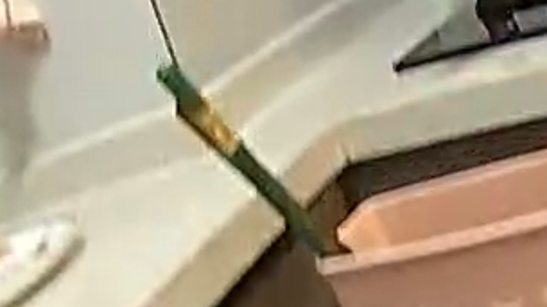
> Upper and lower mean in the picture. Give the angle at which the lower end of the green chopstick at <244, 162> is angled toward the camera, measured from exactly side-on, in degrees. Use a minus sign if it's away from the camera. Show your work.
Ends: lower <334, 256>; upper <157, 68>
Axis, upper to lower (right, down, forward): x=0.64, y=0.67, z=0.39
Result: -22
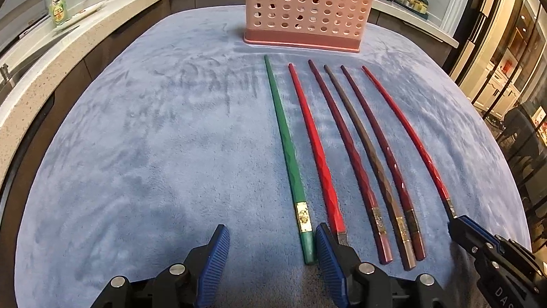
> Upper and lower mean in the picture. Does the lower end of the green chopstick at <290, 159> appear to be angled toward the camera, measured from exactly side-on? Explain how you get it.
Ends: lower <312, 264>; upper <265, 55>
Axis, upper to lower (right, down, forward): x=0.13, y=0.78, z=-0.61
Result: yep
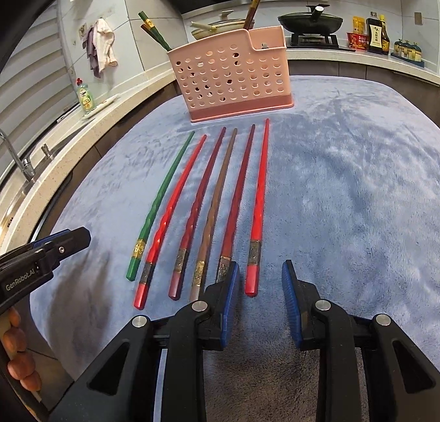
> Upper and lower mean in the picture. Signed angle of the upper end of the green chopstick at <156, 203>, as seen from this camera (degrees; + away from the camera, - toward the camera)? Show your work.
Ends: upper <194, 131>; lower <129, 280>
Axis, lower to upper (right, down, forward): x=0.14, y=-0.76, z=0.64
Result: 43
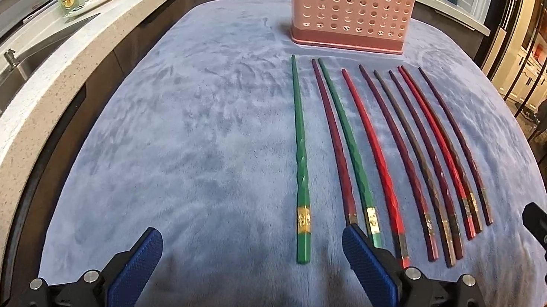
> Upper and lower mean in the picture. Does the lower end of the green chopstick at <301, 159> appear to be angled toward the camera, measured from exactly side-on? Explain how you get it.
Ends: lower <303, 263>; upper <292, 55>
Axis, upper to lower (right, down, forward): x=-0.03, y=0.81, z=-0.59
Result: yep
